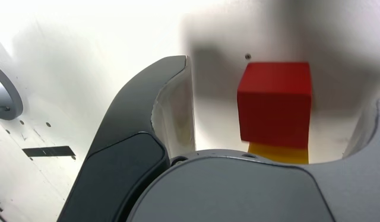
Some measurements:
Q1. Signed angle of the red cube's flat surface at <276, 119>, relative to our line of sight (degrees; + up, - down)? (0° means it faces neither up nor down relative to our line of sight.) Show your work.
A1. Normal (right, down, forward): [-0.36, 0.55, -0.76]
Result: -35

